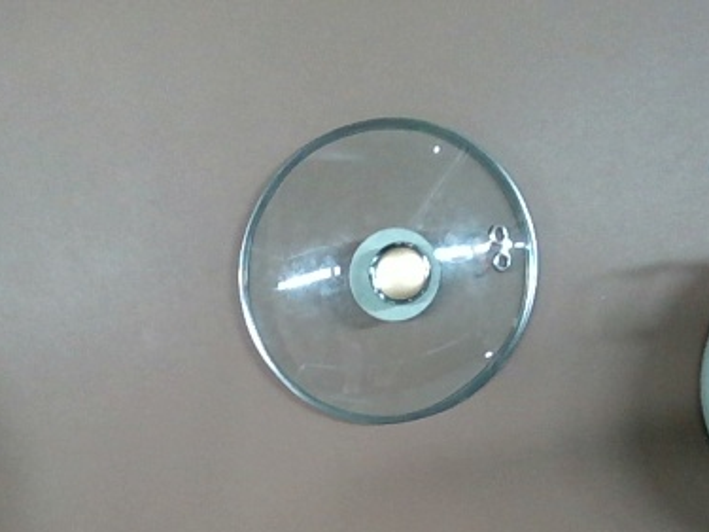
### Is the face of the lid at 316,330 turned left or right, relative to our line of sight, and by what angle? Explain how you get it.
Normal (right, down, forward): x=0.11, y=-0.05, z=-0.99
Result: right by 4°

